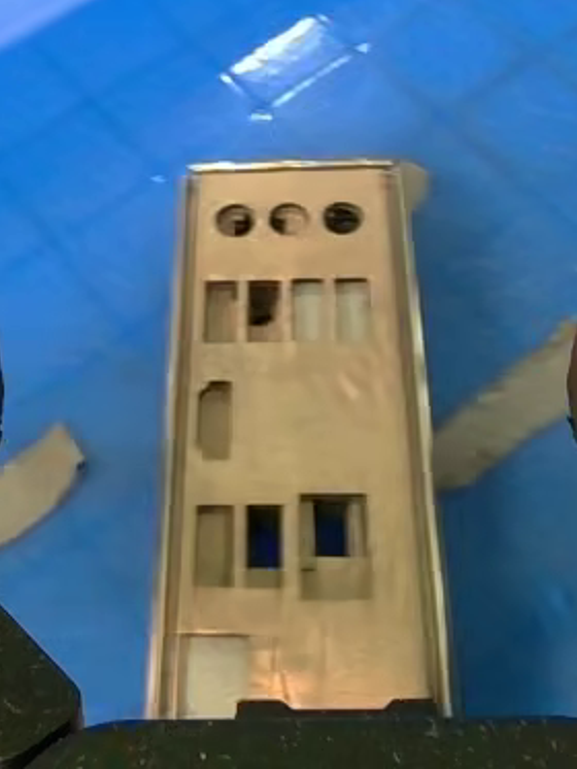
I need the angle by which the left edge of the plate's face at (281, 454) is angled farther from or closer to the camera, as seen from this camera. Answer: Farther by 1°
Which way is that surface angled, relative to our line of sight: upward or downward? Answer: Up
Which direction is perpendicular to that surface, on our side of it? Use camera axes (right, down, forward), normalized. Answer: x=-0.02, y=-0.42, z=-0.91
